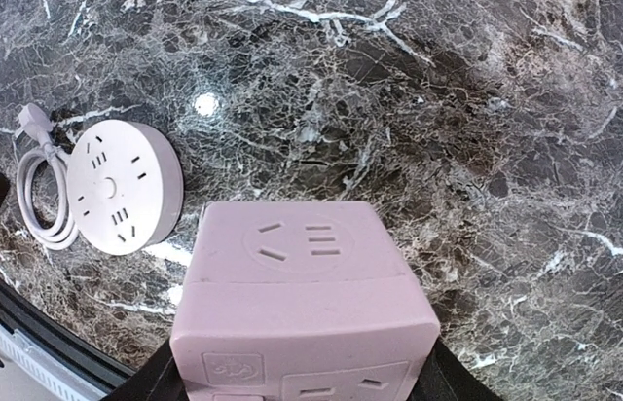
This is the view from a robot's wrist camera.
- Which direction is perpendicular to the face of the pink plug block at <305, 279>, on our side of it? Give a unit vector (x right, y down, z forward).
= x=0.06, y=-0.87, z=-0.49
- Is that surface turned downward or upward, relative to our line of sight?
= up
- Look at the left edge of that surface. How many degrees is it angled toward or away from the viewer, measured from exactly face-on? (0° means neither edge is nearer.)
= toward by 4°
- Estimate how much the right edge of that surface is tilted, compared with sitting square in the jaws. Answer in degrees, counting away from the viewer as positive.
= 3
